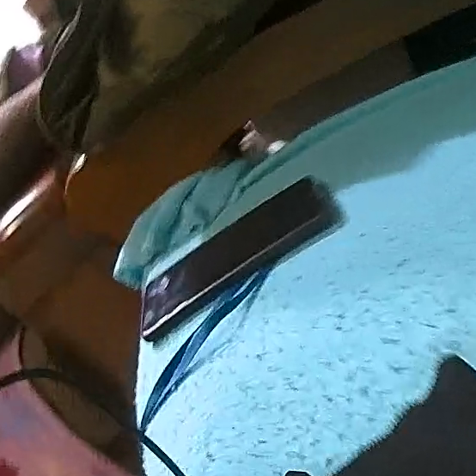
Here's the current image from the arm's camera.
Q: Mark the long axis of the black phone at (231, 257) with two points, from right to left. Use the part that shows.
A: (331, 195) and (135, 324)
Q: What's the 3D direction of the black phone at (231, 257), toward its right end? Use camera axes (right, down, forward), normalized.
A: [0.84, -0.52, -0.16]
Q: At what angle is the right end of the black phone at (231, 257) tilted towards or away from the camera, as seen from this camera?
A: Towards the camera by 12 degrees
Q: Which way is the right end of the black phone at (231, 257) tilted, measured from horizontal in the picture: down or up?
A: Up
